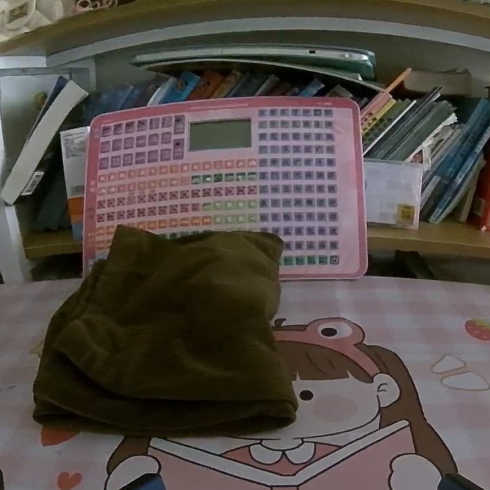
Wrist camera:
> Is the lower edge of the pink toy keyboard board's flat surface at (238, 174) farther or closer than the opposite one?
Closer.
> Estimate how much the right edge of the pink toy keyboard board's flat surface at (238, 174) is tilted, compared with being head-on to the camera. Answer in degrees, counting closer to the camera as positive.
4
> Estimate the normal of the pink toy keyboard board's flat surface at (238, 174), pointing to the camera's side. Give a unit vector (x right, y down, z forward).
[-0.05, -0.14, -0.99]
